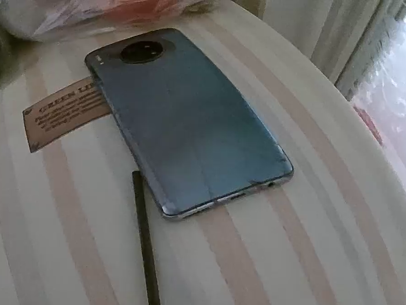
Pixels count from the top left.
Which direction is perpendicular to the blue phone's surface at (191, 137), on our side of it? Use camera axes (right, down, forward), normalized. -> x=0.05, y=-0.56, z=-0.83
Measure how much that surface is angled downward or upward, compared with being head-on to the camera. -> up by 37°
